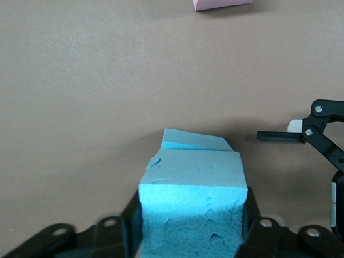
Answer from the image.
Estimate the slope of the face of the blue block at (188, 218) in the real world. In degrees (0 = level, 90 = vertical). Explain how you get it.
Normal (right, down, forward): x=-0.09, y=0.24, z=-0.97
Up: x=-0.02, y=0.16, z=-0.99
Result: 6 deg
